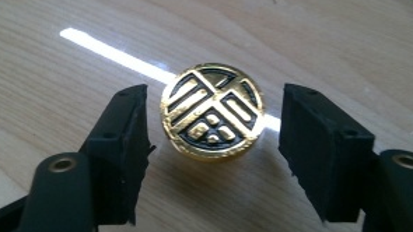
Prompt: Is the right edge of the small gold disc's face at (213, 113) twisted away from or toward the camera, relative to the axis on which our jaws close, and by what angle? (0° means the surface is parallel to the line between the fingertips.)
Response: 4° toward.

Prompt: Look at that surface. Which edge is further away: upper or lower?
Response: Upper.

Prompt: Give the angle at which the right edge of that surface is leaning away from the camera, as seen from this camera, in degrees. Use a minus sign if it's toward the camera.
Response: 0

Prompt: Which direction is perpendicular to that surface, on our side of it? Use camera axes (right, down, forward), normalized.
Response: x=-0.02, y=-0.35, z=-0.94

